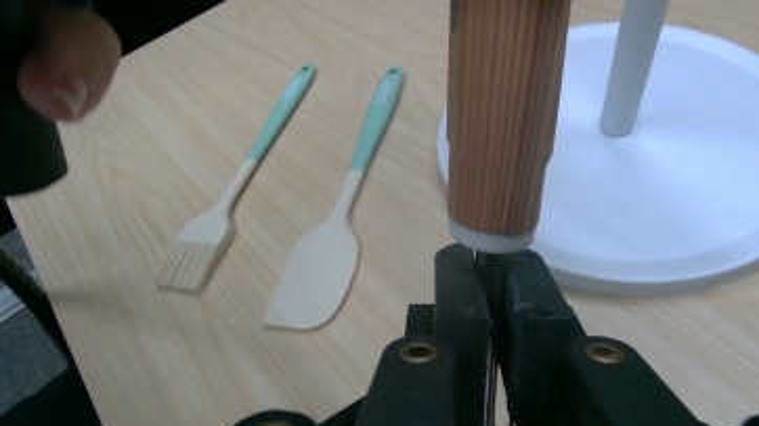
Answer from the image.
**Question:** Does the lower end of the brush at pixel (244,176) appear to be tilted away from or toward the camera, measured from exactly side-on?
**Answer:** toward

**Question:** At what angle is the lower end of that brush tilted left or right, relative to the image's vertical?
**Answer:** 31 degrees left

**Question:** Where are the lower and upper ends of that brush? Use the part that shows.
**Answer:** (173,293) and (312,65)

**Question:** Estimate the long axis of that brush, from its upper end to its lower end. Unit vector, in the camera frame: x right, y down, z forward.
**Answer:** x=-0.29, y=0.78, z=-0.56

